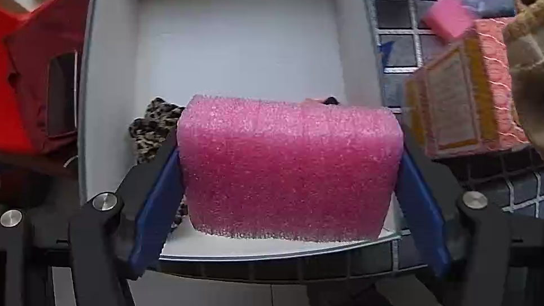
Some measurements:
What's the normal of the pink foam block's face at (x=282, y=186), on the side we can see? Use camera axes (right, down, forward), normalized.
x=-0.08, y=0.50, z=-0.86
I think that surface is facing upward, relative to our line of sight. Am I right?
No
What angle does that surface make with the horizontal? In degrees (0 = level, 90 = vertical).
32°
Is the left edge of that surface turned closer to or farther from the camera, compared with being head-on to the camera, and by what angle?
4° farther from the camera
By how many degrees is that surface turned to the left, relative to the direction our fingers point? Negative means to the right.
3
